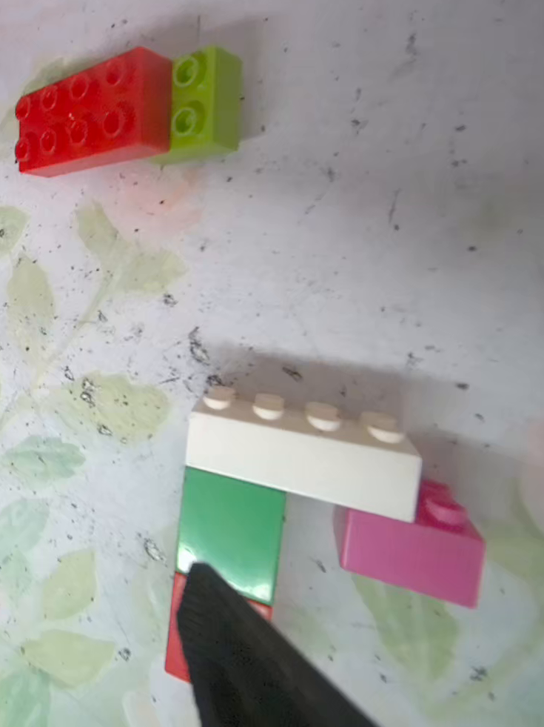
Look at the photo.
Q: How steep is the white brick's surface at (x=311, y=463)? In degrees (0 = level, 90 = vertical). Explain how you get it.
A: Normal (right, down, forward): x=-0.03, y=0.16, z=-0.99
Up: x=-0.03, y=0.15, z=-0.99
Result: 0°
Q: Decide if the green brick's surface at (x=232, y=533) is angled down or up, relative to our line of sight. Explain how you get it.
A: Normal (right, down, forward): x=-0.04, y=0.16, z=-0.99
Result: Down
